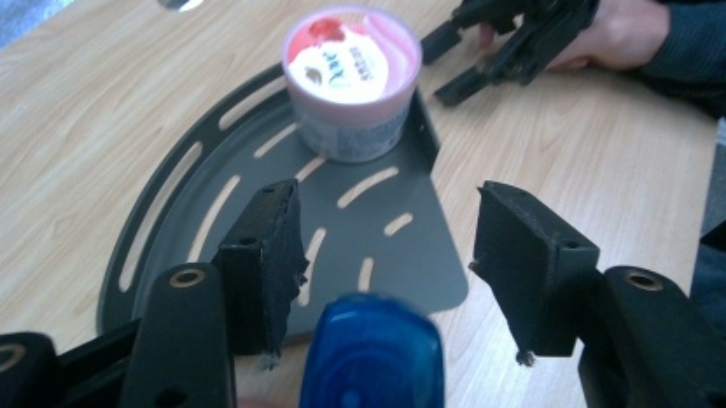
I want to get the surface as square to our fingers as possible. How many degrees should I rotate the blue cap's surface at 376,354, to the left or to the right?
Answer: Turn it 3 deg right
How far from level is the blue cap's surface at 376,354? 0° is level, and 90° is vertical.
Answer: 3 deg
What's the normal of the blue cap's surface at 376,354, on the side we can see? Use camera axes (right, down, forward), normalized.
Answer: (-0.02, -0.42, -0.91)
